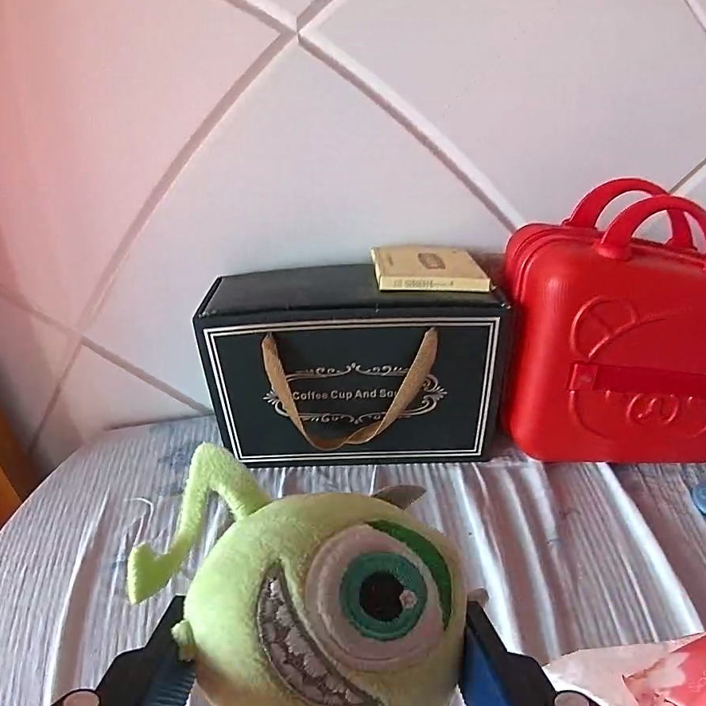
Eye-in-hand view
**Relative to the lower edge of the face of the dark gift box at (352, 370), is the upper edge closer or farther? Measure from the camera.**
closer

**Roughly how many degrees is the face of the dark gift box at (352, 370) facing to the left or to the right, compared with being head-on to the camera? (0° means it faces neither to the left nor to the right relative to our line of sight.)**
0°

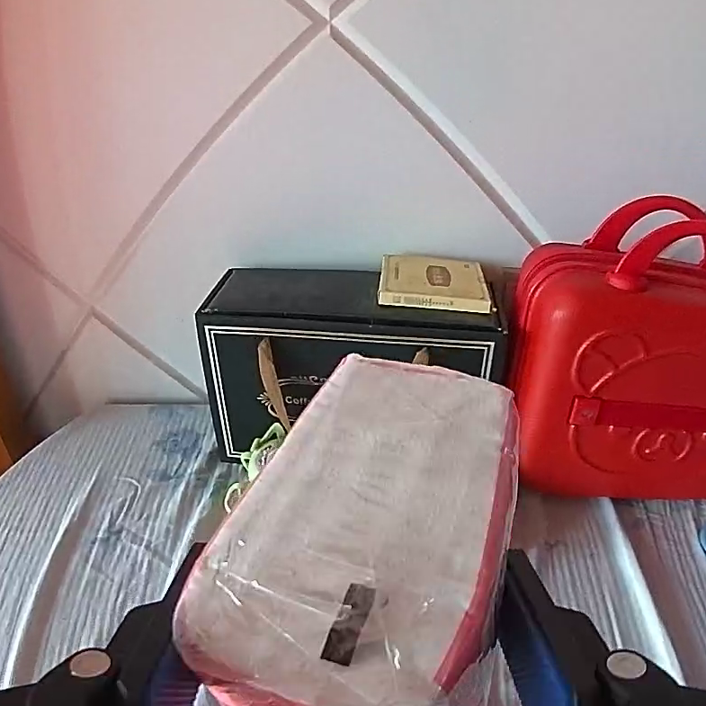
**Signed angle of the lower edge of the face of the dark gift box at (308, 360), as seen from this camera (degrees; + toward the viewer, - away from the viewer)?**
-33

